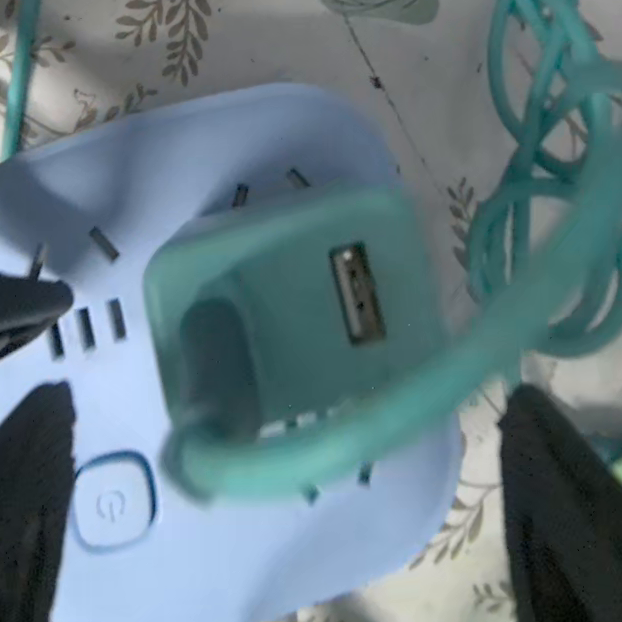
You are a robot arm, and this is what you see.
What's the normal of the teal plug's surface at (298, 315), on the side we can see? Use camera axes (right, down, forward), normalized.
[0.08, 0.27, -0.96]

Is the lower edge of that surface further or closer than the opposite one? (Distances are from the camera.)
Further.

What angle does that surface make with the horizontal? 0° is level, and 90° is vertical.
1°.

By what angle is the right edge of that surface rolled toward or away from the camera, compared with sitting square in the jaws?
Away by 3°.

